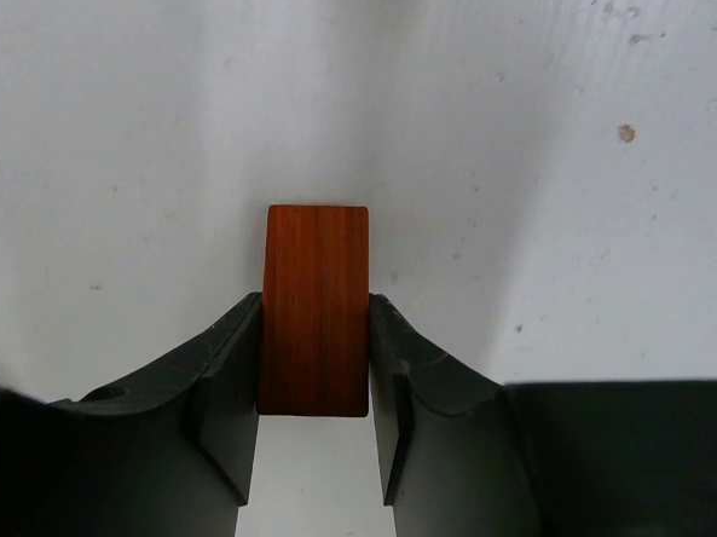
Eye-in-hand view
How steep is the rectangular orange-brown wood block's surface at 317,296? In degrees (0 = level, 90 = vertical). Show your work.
Normal (right, down, forward): x=0.01, y=-0.26, z=-0.97
Up: x=0.01, y=0.50, z=-0.86
Result: 45°.
